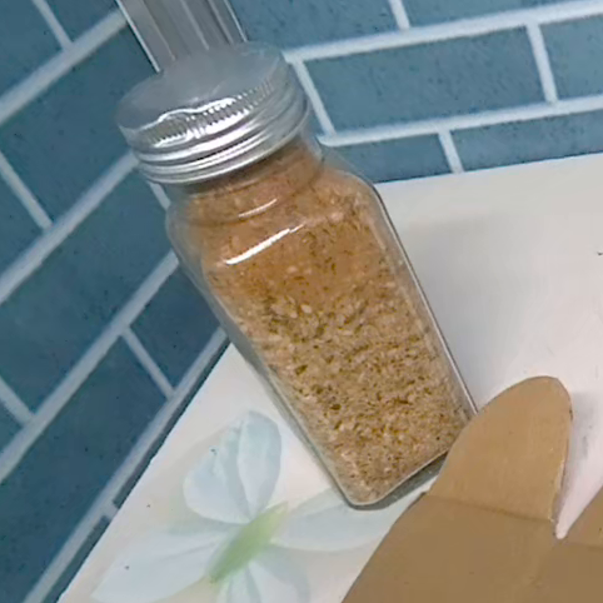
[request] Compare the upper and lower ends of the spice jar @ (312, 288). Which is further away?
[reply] The lower end.
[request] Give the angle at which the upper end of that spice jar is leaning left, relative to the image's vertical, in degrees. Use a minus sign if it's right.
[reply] 31
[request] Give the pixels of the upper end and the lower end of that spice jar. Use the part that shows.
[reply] (175, 61) and (424, 474)
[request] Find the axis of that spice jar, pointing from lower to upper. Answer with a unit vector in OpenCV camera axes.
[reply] x=-0.47, y=-0.81, z=-0.36
